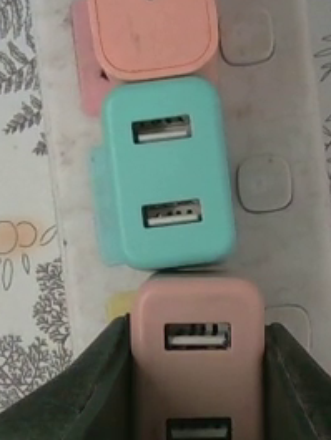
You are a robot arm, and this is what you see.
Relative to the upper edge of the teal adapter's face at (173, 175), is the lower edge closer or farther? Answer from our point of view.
closer
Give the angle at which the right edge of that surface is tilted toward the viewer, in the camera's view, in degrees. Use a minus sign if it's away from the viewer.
1
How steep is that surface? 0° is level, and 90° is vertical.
5 degrees
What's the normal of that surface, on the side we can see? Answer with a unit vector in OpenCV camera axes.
x=-0.03, y=-0.12, z=-0.99
